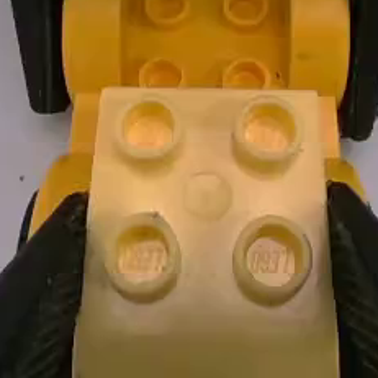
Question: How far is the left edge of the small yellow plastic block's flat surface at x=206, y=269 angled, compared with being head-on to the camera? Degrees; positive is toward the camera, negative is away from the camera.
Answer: -2

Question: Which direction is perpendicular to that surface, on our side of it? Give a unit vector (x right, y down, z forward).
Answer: [-0.06, -0.12, -0.99]

